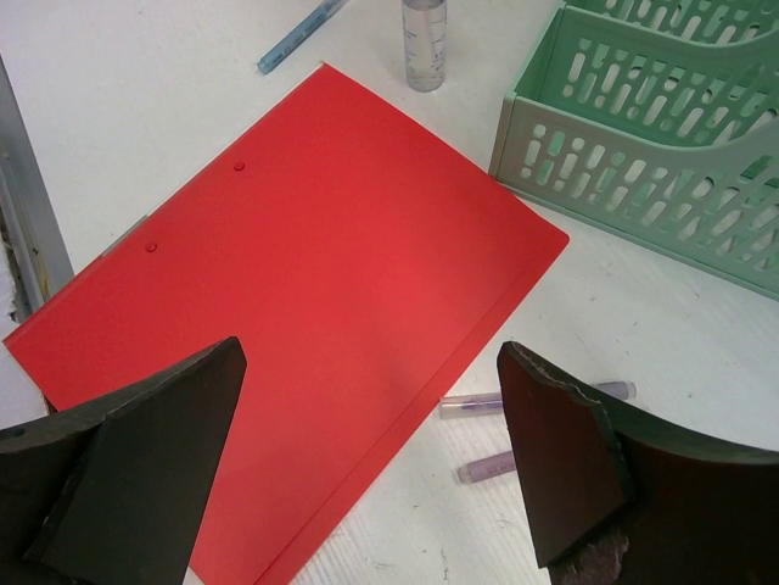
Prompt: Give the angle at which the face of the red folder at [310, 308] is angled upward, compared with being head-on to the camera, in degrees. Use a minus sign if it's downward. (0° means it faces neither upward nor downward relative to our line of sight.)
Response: 18

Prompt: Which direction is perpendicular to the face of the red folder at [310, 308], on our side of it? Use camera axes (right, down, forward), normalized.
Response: (-0.03, -0.33, -0.94)

